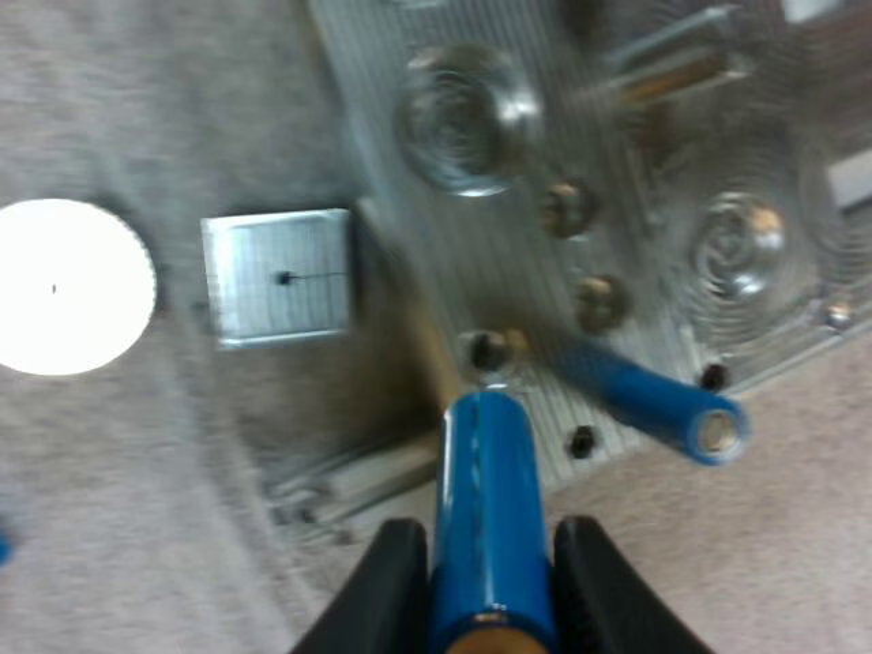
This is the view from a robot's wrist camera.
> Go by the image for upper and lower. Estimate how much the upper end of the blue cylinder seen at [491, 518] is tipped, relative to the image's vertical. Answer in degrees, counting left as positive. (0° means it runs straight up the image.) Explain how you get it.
Ends: upper [488, 393]; lower [495, 653]
Result: 2
